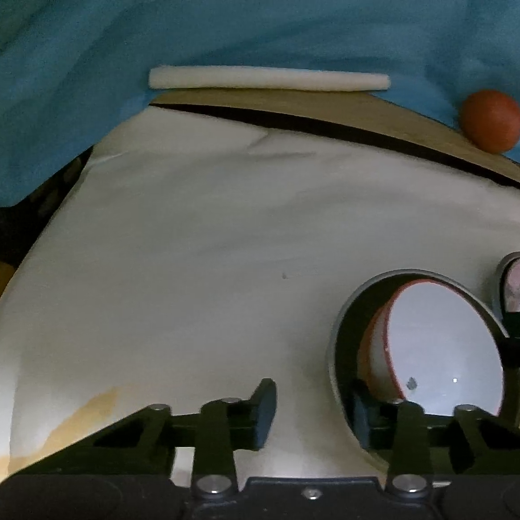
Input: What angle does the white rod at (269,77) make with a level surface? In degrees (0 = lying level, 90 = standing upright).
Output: 1 deg
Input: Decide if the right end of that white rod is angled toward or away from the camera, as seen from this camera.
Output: away
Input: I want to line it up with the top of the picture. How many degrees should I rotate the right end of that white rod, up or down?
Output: turn it up by 2 deg
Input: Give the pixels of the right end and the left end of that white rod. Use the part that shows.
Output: (389,91) and (148,83)
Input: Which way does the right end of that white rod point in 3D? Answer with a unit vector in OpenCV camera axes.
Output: x=0.97, y=-0.12, z=0.22
